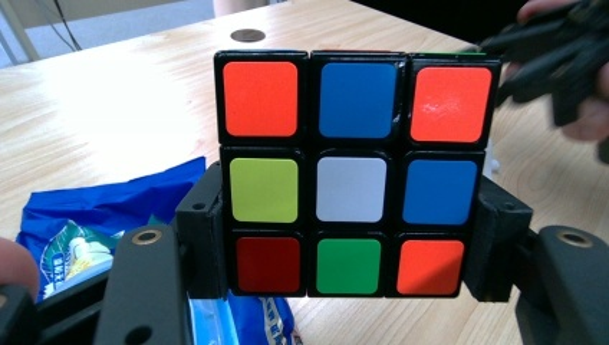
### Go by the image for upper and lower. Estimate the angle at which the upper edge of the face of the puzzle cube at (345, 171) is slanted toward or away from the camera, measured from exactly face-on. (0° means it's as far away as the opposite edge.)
toward by 16°

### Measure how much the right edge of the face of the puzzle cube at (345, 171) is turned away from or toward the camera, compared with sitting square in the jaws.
toward by 2°

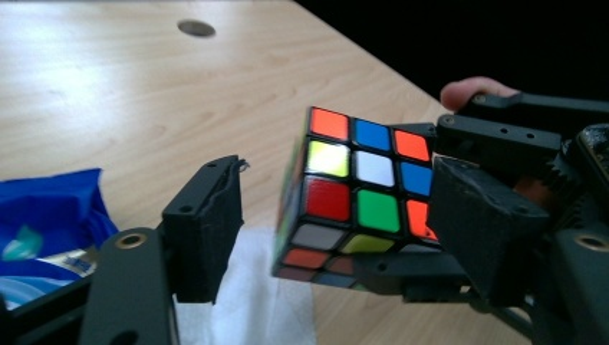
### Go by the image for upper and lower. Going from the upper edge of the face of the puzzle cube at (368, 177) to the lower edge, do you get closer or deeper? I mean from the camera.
closer

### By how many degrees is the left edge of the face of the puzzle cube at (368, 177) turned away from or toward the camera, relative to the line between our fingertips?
toward by 15°

